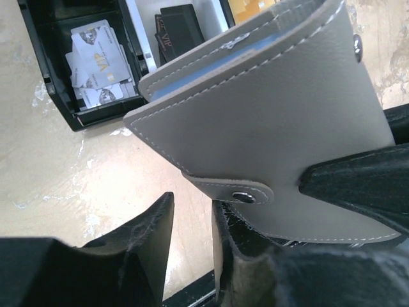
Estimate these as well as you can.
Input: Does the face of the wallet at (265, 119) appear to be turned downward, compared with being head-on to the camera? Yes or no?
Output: Yes.
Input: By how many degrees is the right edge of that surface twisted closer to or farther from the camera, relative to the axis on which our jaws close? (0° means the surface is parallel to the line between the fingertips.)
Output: 10° closer.
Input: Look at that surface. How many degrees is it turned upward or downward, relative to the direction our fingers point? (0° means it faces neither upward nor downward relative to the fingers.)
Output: 4° down.
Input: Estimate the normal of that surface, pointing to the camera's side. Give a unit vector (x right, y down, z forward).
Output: x=-0.17, y=0.77, z=-0.61
